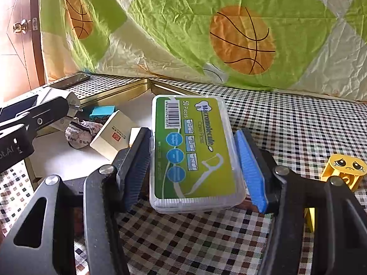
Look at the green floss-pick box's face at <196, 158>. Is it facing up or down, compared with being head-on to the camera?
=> up
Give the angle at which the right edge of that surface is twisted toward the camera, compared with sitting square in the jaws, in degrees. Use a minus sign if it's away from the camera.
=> -2
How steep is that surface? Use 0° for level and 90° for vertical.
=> 26°
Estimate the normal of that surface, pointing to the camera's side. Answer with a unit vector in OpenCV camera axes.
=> x=0.01, y=-0.48, z=-0.88
